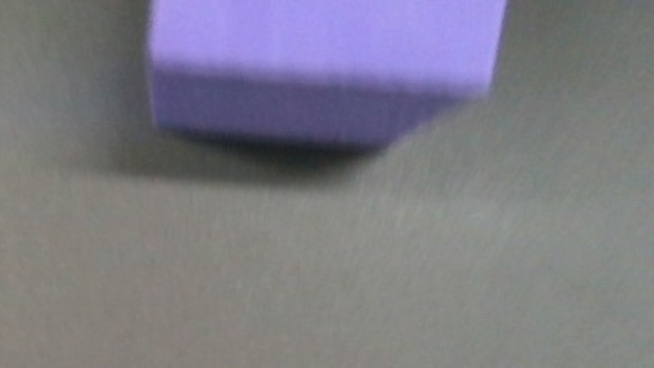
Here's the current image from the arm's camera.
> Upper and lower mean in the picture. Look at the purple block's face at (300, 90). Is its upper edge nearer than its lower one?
Yes.
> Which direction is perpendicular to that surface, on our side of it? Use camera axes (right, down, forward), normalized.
x=-0.09, y=0.98, z=-0.19
